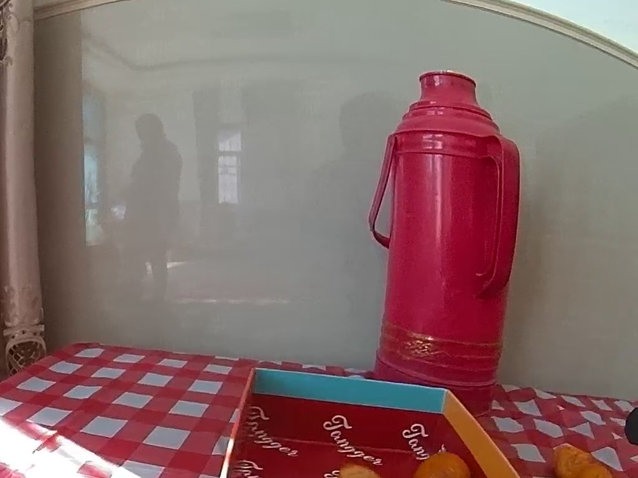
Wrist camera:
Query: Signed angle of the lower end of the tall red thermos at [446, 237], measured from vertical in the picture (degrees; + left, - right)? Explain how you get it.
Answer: Ends: lower [425, 404]; upper [441, 70]
Result: 3
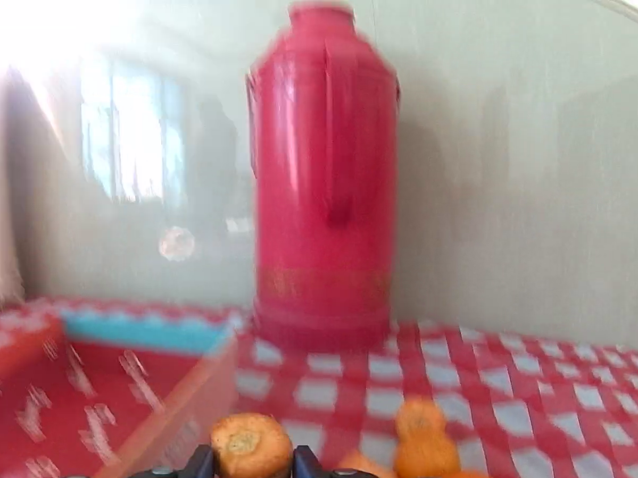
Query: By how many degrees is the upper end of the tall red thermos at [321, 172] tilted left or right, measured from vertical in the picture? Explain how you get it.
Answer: Ends: upper [320, 2]; lower [313, 348]
Result: 1 degree right
